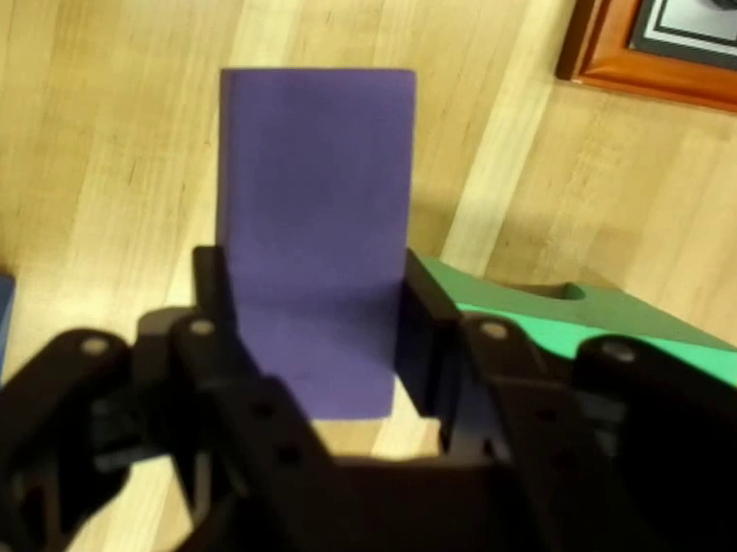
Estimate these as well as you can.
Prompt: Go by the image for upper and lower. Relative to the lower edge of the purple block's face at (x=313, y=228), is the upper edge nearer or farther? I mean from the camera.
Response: Nearer

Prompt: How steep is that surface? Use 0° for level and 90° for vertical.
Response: 8 degrees

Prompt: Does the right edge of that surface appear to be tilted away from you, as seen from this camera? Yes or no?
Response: Yes

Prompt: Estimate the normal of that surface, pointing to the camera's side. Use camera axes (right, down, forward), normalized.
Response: x=0.27, y=0.25, z=-0.93

